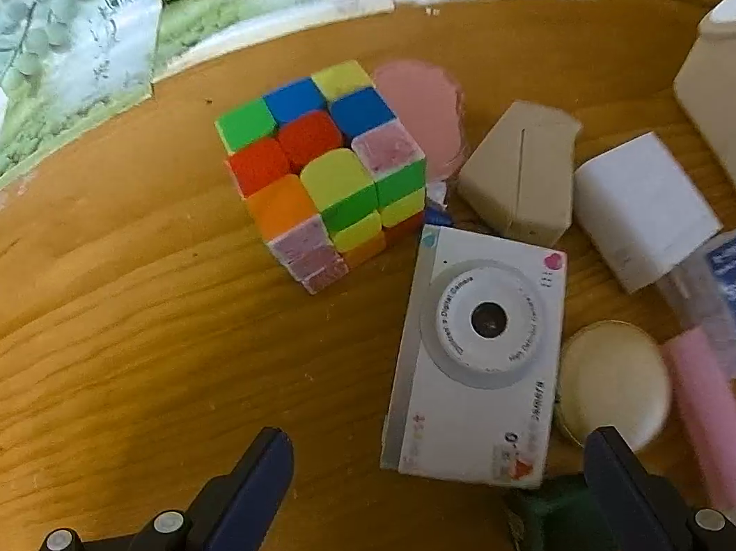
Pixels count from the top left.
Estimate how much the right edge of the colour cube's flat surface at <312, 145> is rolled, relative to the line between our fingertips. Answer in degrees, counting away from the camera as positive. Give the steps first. Normal (right, down, forward): [-0.07, -0.31, -0.95]
Line between the fingertips: [0.99, 0.00, -0.14]
Result: 3
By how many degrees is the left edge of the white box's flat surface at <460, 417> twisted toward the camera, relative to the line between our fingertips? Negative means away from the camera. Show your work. Normal (right, down, forward): [-0.05, -0.32, -0.95]
Line between the fingertips: [0.99, 0.00, -0.14]
Result: 5
